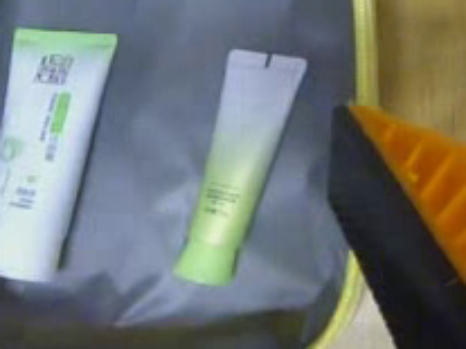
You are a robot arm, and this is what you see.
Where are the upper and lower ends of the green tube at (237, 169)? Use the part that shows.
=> (268, 52) and (202, 284)
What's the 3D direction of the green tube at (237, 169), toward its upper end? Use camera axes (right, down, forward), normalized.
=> [0.22, -0.97, -0.15]
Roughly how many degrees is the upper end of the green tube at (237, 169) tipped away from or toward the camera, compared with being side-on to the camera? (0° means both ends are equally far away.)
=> 8 degrees toward the camera
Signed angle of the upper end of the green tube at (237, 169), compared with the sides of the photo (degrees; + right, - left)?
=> 16
